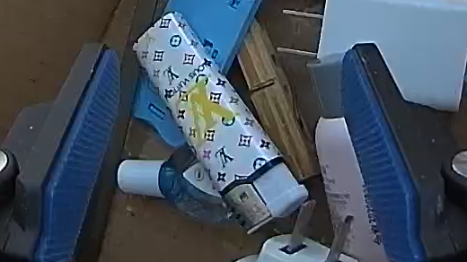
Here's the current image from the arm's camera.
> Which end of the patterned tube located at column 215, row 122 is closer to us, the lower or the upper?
Lower
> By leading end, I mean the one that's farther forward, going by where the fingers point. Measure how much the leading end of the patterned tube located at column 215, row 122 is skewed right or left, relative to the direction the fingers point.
Left by 35 deg
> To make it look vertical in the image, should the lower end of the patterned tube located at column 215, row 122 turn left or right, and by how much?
Turn it left by 33 deg
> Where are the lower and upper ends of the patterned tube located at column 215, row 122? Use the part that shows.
column 281, row 219 and column 151, row 23
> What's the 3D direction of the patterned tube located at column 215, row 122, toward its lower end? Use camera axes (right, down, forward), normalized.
x=0.52, y=0.79, z=-0.32
